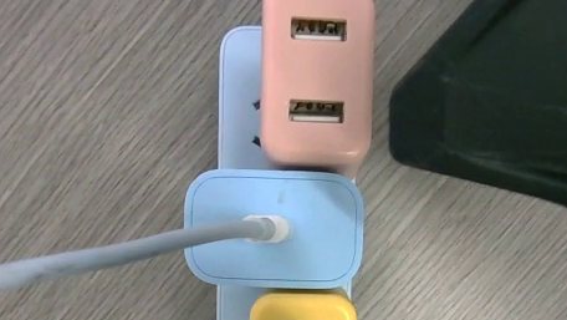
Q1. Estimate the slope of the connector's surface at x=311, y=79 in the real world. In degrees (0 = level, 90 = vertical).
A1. 2°

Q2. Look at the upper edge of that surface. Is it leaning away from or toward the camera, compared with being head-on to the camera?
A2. away

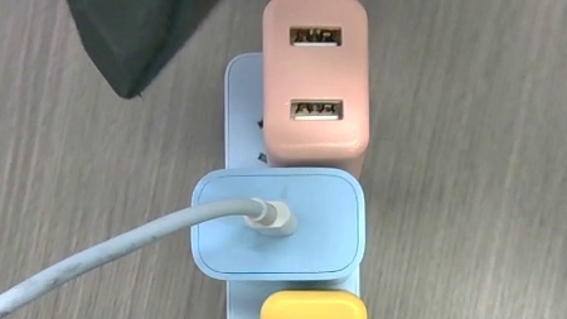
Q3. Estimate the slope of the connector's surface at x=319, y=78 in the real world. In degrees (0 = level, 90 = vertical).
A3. 7°

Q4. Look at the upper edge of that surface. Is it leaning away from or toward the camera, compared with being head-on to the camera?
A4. away

